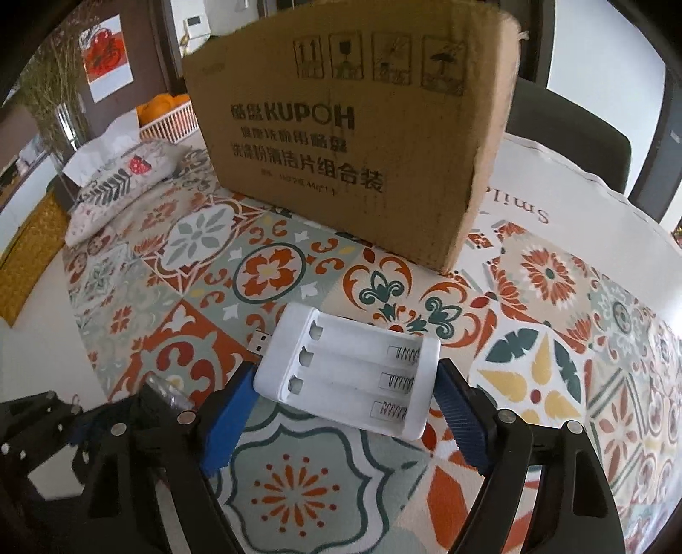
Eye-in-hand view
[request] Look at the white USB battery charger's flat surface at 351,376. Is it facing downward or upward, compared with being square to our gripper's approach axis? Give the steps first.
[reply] Normal (right, down, forward): [-0.05, -0.56, -0.83]
Fingers: [0.01, -0.20, 0.98]
Result: Upward
